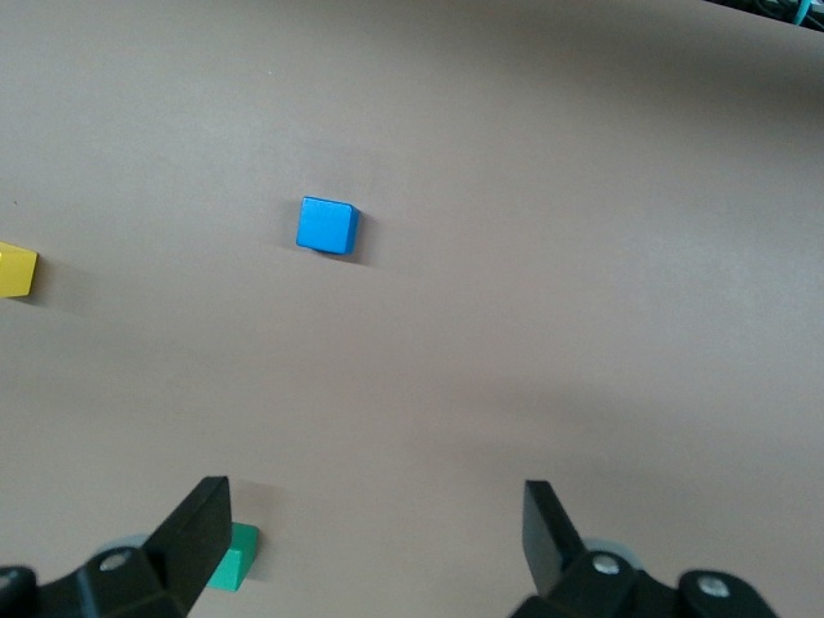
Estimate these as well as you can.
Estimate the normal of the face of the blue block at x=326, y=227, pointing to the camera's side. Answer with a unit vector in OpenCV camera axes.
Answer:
(0.02, 0.11, -0.99)
